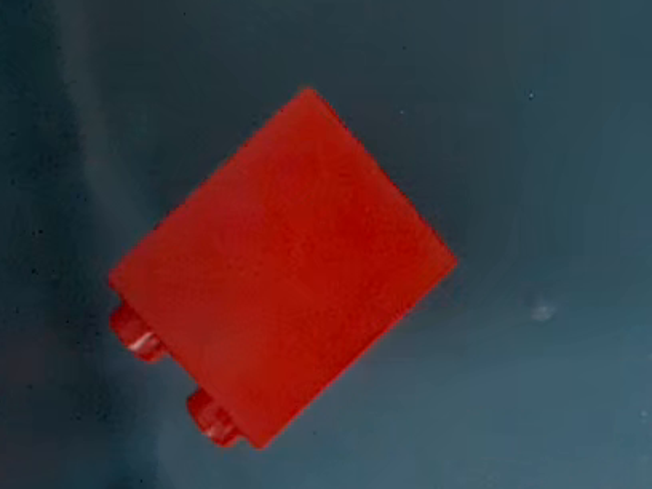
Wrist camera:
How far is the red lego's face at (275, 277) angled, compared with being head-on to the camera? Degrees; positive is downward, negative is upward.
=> 2
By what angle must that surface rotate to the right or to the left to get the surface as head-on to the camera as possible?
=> Turn it to the right by 7 deg
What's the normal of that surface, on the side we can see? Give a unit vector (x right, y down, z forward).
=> [-0.08, 0.00, -1.00]
